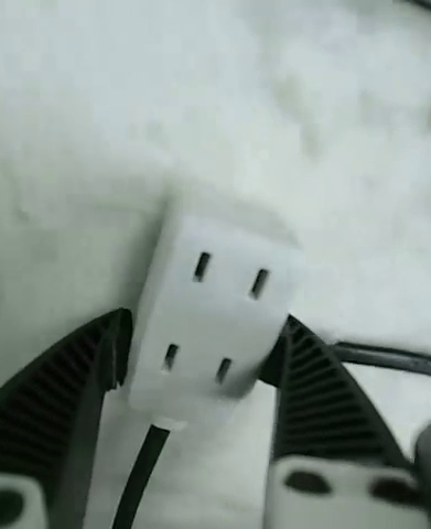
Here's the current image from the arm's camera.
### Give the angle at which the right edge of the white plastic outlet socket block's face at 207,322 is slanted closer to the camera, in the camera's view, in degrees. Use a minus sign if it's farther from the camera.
-1

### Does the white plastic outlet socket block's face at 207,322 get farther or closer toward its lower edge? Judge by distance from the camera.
Farther.

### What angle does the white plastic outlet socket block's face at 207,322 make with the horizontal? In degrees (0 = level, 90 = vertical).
3°.

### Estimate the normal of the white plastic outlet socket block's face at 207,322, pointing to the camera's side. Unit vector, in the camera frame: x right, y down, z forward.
(0.03, 0.41, -0.91)

